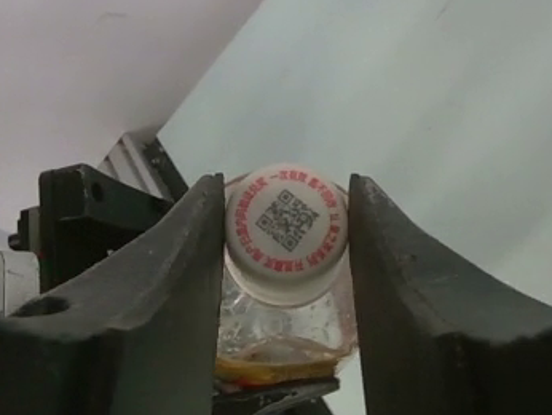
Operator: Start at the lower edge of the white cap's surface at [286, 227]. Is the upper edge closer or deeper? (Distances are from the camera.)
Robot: deeper
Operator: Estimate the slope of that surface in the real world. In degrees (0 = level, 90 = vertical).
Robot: 37 degrees
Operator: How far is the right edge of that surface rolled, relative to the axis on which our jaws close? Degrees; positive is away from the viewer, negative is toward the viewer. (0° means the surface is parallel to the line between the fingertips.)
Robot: 0
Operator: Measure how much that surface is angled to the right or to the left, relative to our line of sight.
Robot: 1 degree left
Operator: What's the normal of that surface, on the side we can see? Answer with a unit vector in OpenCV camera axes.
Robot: [-0.04, -0.37, -0.93]
